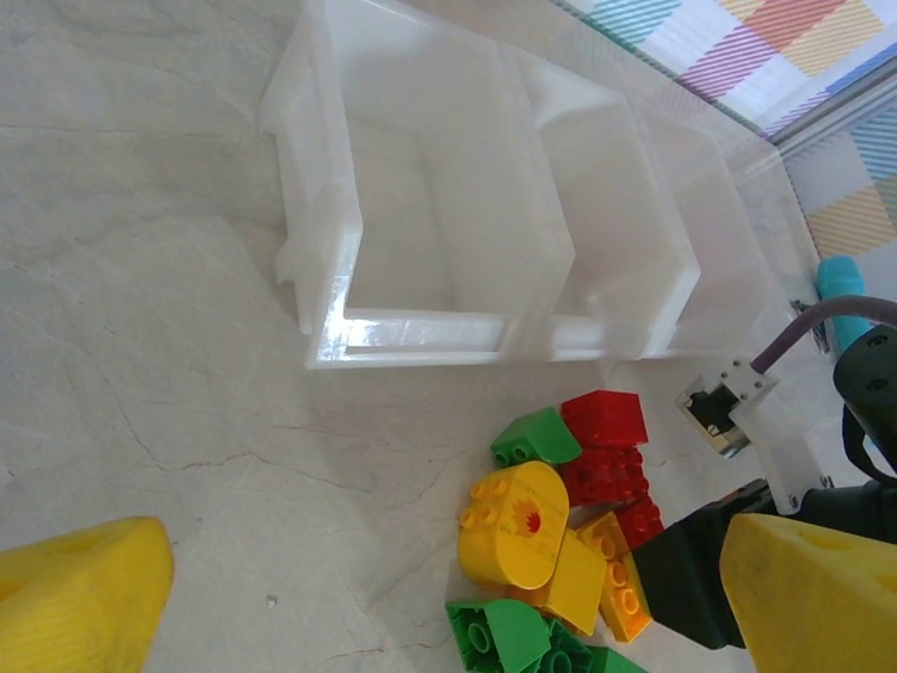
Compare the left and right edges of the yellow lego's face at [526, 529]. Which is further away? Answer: right
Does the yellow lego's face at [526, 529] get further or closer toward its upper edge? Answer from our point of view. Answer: further
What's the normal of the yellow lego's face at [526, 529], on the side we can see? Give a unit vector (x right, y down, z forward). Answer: (0.53, -0.37, -0.76)
